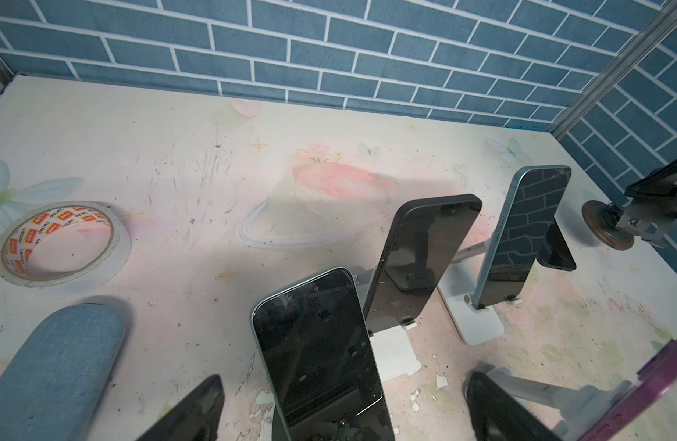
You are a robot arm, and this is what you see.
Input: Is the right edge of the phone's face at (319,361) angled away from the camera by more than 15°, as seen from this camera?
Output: yes
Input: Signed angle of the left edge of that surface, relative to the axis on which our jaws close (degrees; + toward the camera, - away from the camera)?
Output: 27
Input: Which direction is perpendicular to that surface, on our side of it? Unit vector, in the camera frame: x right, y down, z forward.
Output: [0.44, -0.08, -0.89]
